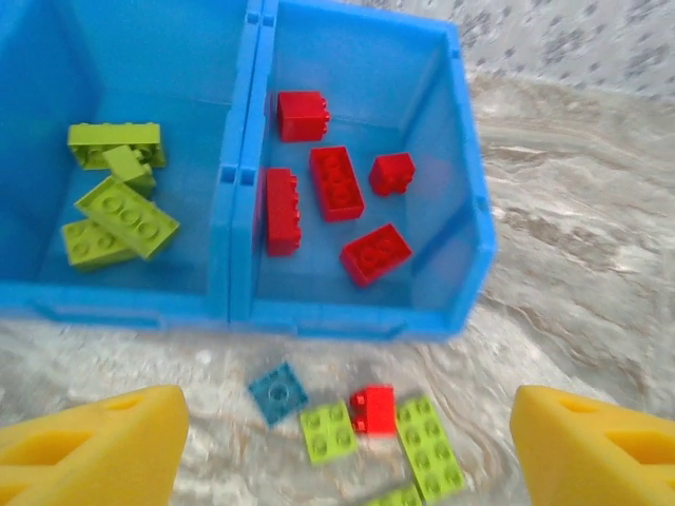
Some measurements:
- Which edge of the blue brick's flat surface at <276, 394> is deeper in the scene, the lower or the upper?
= The upper edge.
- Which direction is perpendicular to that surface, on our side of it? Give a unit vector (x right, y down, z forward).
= [0.20, -0.50, -0.84]
